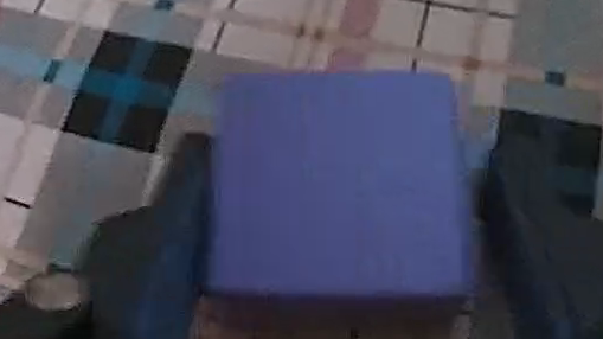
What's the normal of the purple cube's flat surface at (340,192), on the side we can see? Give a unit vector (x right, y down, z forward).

(-0.15, -0.41, -0.90)

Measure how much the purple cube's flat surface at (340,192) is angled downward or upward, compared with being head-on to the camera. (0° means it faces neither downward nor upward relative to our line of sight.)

23° up.

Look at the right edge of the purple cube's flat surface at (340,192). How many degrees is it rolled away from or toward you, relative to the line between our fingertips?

6° toward.

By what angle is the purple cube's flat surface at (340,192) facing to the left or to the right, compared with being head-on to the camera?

6° left.

